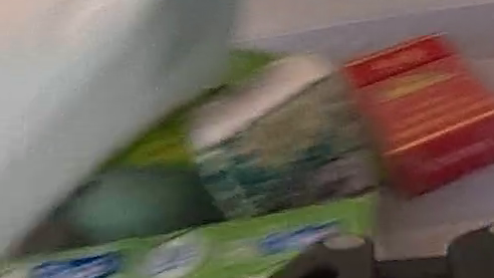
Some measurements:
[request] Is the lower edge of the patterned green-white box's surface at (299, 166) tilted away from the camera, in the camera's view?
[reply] yes
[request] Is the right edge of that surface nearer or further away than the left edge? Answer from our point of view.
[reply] further away
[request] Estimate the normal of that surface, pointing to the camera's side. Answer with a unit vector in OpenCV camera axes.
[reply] [0.33, 0.45, -0.83]
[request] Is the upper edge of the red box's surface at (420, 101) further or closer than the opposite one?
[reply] further
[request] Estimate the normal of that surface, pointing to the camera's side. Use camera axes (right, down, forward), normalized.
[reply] [-0.34, -0.76, -0.56]
